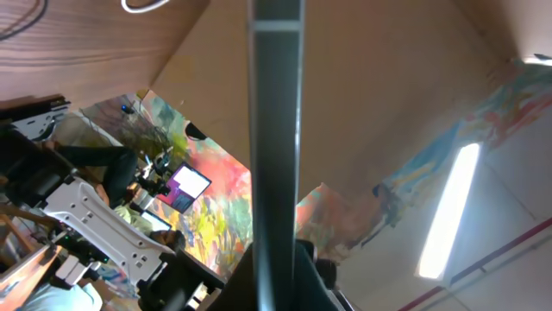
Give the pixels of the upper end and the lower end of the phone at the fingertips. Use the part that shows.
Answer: column 279, row 0 and column 272, row 310
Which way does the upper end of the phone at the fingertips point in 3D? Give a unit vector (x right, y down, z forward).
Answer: (0.02, -0.94, -0.33)
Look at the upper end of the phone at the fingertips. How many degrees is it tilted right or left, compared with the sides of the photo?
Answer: Right by 1°.
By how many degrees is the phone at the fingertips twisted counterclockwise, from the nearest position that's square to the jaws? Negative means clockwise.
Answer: -1
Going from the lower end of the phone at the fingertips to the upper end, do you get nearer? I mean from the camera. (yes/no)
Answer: Yes.
